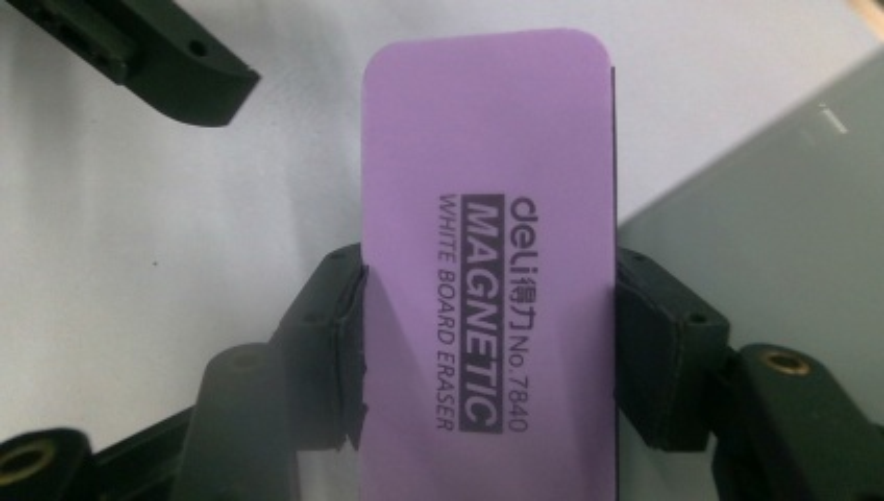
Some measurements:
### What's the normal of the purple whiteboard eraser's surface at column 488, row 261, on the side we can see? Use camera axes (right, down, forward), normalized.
(-0.18, -0.02, -0.98)

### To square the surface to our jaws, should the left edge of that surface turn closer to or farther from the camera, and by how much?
turn it closer to the camera by 11°

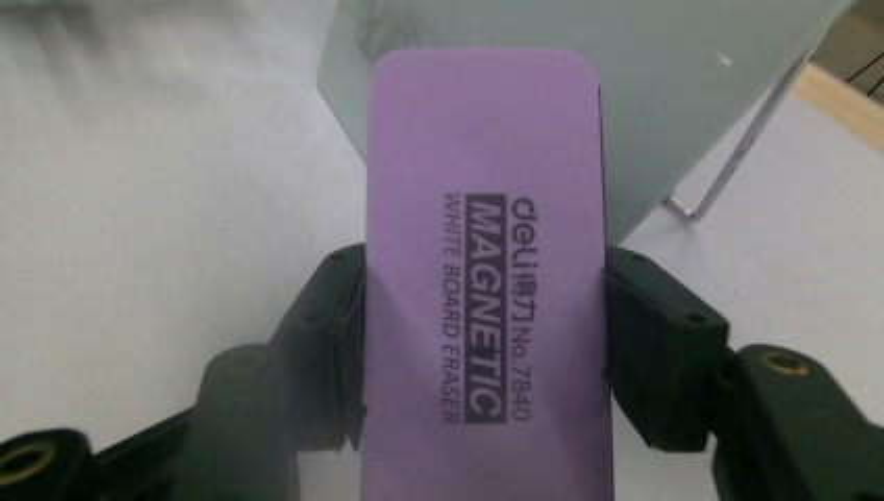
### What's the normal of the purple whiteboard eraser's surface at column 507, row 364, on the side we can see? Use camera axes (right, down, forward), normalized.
(-0.01, -0.04, -1.00)

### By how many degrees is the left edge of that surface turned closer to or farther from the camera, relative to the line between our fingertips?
farther by 1°

